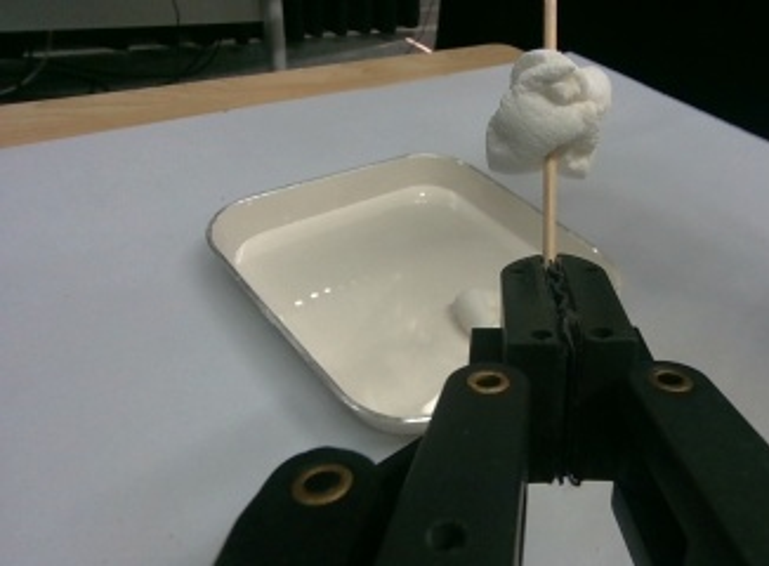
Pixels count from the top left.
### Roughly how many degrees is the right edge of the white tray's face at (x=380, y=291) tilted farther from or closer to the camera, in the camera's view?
3 degrees farther

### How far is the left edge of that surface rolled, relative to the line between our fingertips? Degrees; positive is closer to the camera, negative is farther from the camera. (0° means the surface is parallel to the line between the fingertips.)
11

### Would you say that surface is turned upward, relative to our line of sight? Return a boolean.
true

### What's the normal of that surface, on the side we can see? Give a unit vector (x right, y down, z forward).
x=0.04, y=-0.74, z=-0.67

